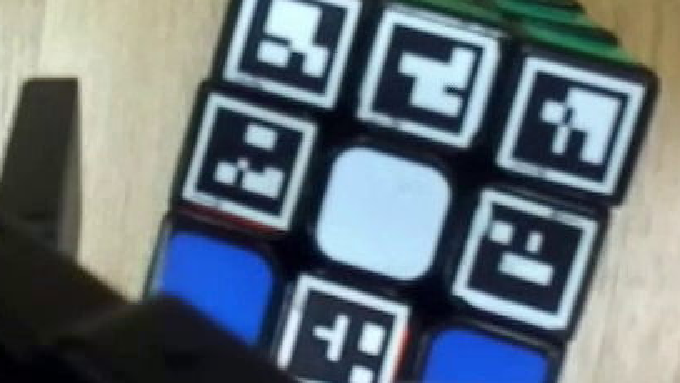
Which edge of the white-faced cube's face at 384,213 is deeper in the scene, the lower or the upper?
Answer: Lower
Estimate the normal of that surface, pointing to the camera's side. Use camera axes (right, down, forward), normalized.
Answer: [-0.01, 0.22, -0.98]
